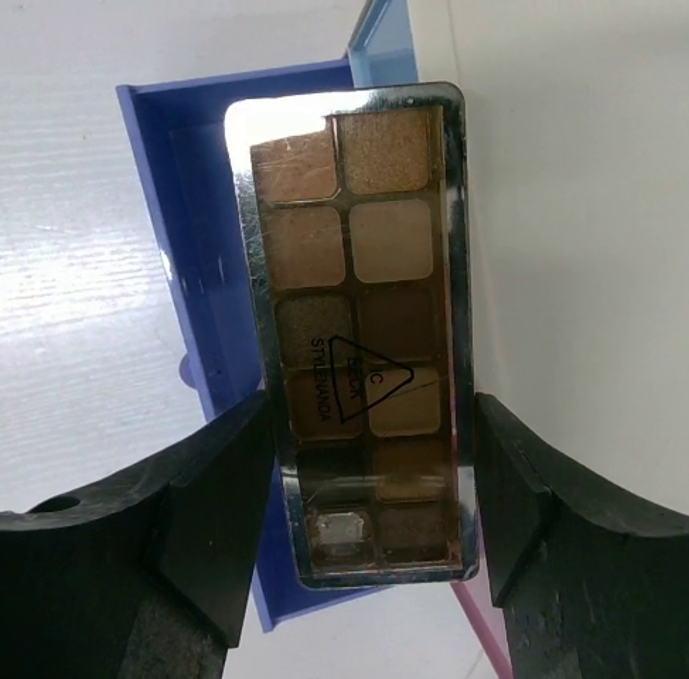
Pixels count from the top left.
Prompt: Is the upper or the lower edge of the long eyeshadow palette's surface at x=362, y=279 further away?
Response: Lower.

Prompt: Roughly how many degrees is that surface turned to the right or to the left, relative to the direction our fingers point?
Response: Left by 1°.

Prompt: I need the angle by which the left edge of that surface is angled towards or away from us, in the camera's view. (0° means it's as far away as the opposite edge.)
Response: Away by 4°.

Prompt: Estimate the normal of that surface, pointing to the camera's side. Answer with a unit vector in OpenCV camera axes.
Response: (-0.11, 0.30, -0.95)

